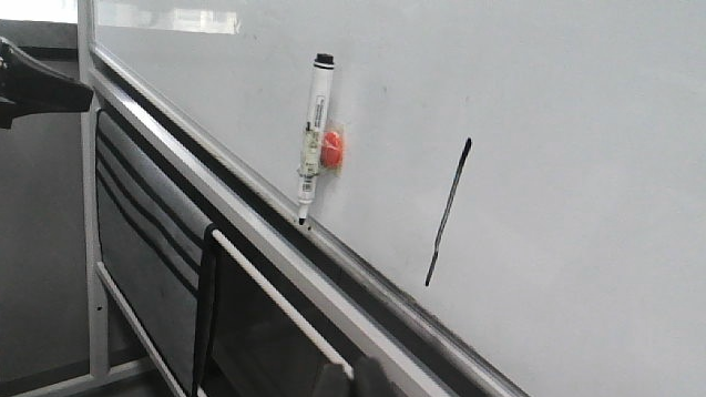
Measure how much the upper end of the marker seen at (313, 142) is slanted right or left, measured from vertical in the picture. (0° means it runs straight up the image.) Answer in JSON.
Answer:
{"direction": "right", "degrees": 8}
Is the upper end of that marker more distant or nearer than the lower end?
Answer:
nearer
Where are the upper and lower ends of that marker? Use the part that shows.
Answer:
(325, 54) and (301, 224)
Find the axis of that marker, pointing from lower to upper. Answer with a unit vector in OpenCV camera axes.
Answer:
x=0.17, y=-0.92, z=-0.36
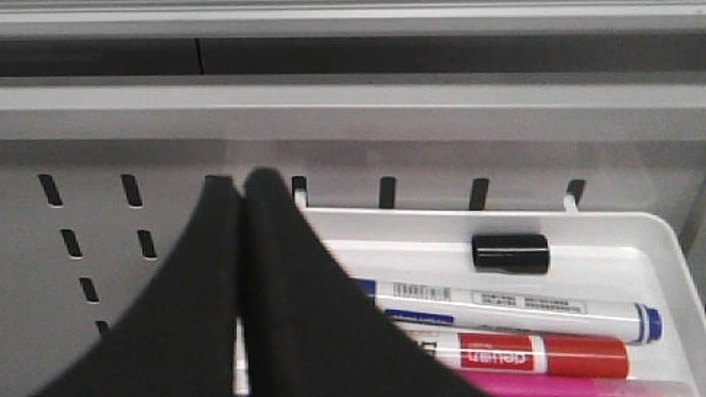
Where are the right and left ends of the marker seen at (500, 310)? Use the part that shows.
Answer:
(661, 324) and (357, 298)
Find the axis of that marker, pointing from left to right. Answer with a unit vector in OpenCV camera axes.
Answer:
x=1.00, y=0.05, z=0.01
